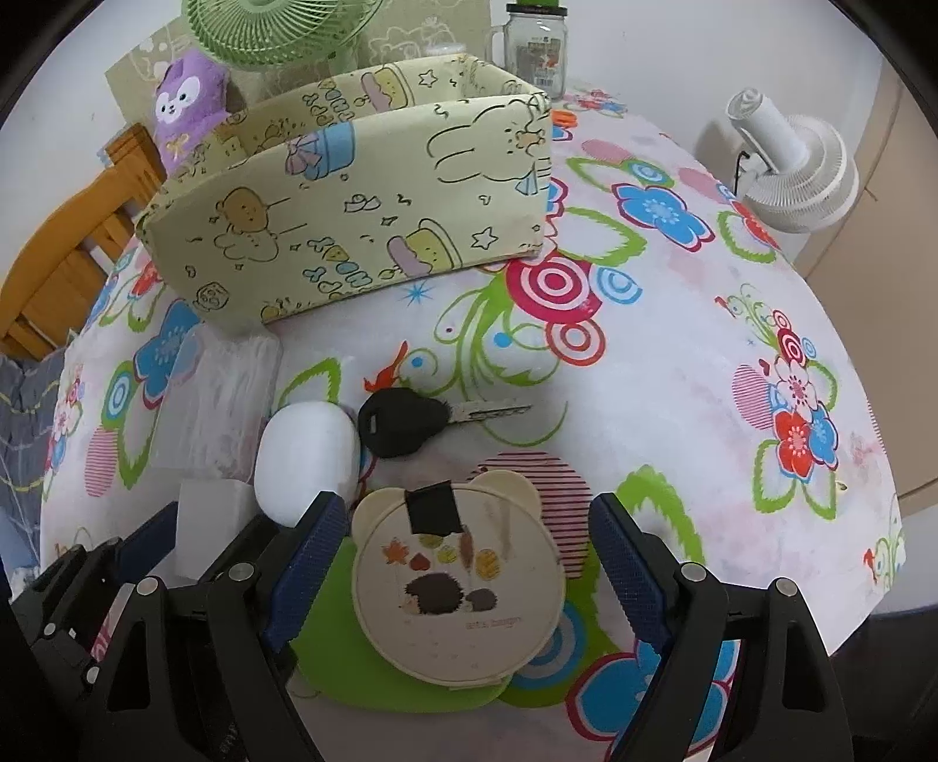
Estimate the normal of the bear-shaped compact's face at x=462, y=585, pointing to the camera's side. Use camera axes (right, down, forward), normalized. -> x=-0.04, y=-0.52, z=-0.85
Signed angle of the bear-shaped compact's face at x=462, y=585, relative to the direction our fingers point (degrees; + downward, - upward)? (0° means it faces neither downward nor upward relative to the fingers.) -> -43
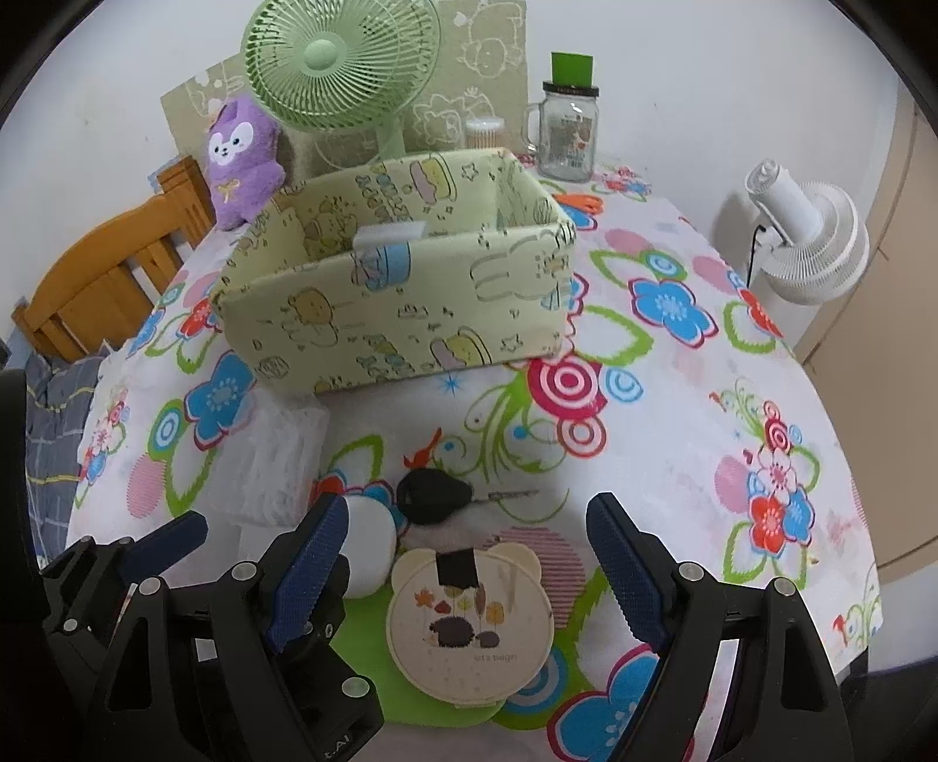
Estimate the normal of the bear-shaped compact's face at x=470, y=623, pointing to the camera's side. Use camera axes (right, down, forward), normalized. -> x=-0.05, y=-0.64, z=-0.77
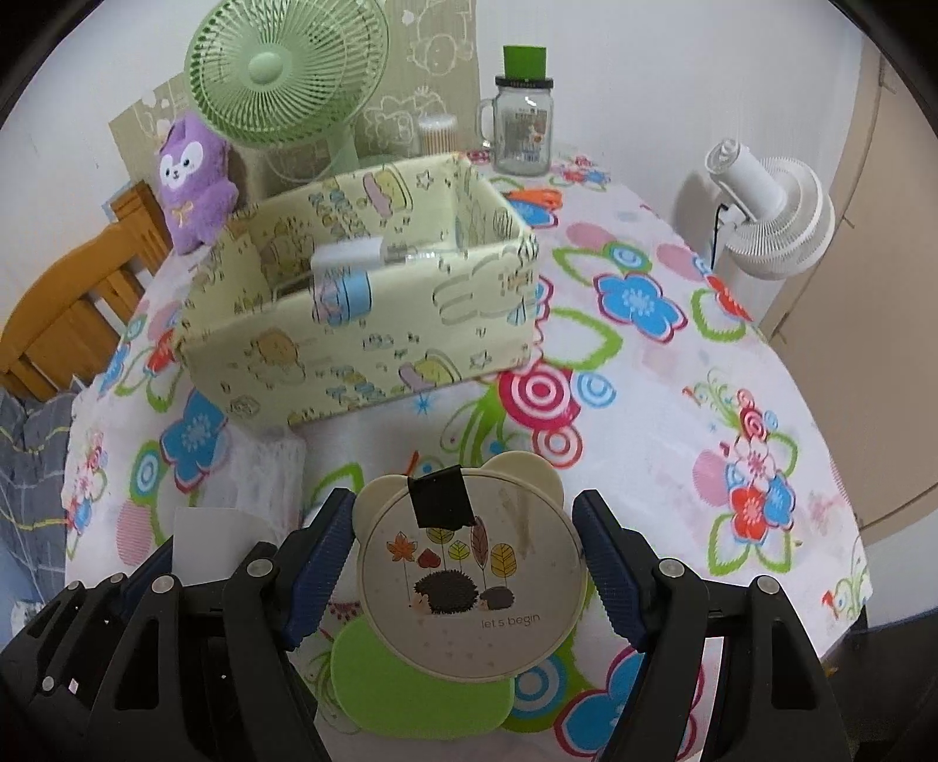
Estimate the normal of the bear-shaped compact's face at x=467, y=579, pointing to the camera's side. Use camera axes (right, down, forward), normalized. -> x=-0.06, y=-0.34, z=-0.94
